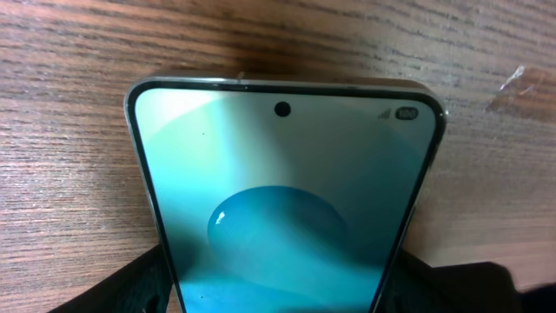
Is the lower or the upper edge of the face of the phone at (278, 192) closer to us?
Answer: The upper edge
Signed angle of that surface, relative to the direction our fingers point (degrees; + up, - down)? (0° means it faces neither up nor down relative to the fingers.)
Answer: -3
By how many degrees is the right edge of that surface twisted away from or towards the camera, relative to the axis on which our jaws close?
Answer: 1° away from the camera
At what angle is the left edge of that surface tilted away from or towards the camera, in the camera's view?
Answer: 1° towards the camera
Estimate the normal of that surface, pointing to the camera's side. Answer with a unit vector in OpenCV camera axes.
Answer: x=0.01, y=0.48, z=-0.88
